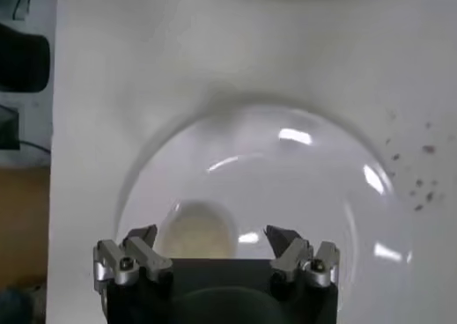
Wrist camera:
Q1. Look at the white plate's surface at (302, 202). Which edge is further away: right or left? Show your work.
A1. Normal (right, down, forward): x=0.11, y=0.00, z=-0.99
Result: right

